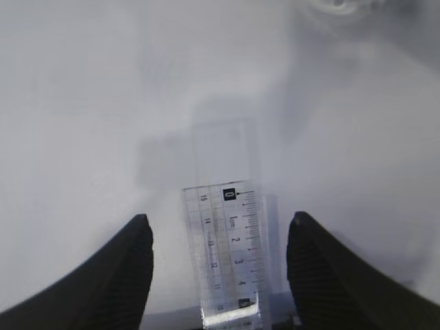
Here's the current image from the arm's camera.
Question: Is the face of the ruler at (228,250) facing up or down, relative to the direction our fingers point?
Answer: up

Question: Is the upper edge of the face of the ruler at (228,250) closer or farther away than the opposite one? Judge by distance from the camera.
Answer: closer

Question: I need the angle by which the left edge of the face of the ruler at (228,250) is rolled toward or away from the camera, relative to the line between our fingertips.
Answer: away from the camera by 1 degree

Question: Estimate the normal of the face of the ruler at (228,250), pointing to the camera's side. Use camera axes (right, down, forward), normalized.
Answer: x=0.01, y=0.22, z=-0.98

